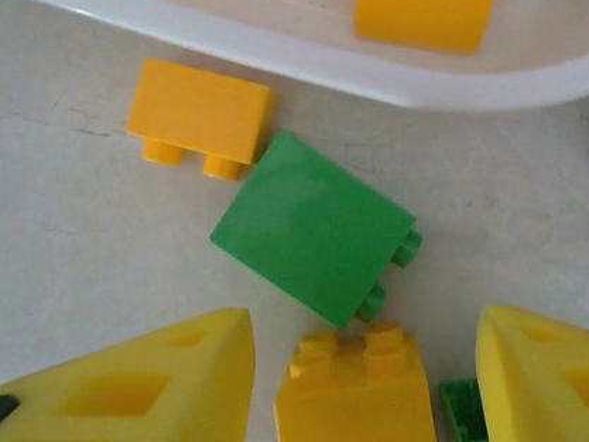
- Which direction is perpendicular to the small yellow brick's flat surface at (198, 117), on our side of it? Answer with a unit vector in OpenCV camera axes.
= [-0.15, 0.12, -0.98]
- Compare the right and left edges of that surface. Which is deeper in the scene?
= left
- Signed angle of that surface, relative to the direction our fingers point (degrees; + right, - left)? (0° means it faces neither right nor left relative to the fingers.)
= -2
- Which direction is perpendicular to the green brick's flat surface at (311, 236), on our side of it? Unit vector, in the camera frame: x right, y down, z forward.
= [-0.13, 0.11, -0.99]
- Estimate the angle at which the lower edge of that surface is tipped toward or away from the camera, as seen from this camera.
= 8 degrees away
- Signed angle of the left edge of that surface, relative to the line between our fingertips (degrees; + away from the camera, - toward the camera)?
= 1
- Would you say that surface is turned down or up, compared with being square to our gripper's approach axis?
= up
